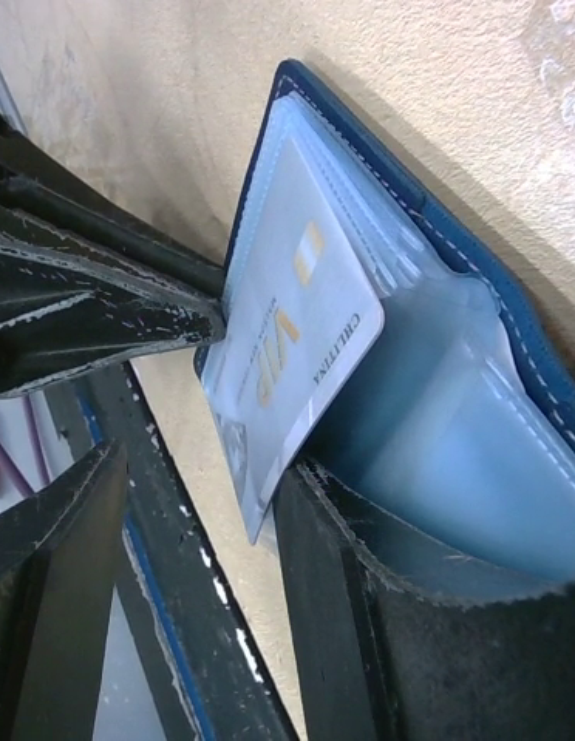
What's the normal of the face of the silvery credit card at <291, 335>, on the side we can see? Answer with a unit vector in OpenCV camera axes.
[-0.90, 0.06, -0.43]

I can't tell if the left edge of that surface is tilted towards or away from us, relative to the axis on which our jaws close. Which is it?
Away from us

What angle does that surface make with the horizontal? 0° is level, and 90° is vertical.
10°

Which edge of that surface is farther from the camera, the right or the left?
The left edge

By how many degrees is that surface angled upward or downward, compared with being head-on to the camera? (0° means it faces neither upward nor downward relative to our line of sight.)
5° downward

